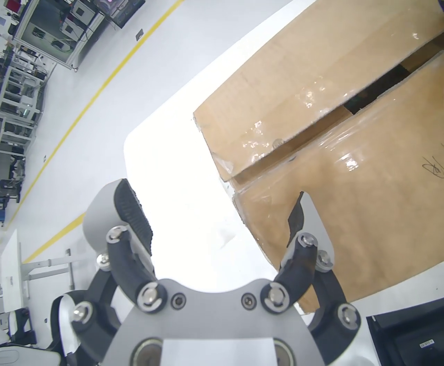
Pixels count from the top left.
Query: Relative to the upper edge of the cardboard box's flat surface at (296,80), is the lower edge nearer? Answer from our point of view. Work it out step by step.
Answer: Normal (right, down, forward): [-0.48, -0.13, -0.87]
Result: yes
